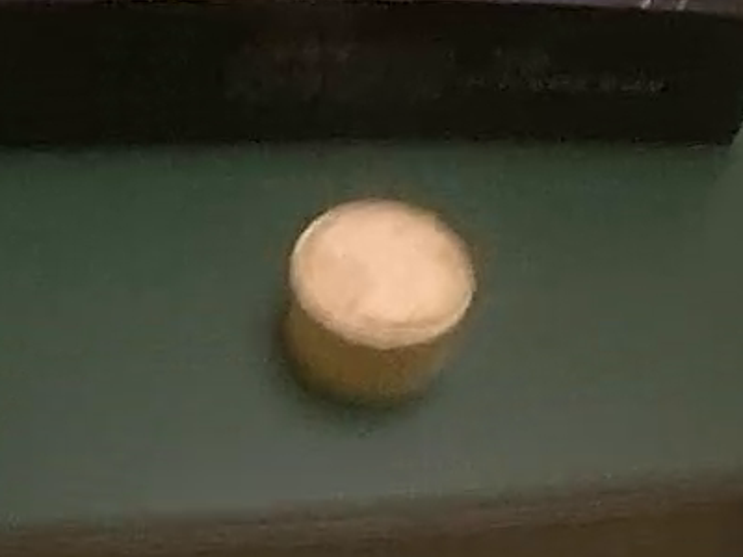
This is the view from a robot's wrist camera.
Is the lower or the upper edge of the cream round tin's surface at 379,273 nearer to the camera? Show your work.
Normal (right, down, forward): (0.15, -0.62, -0.77)
Result: Lower

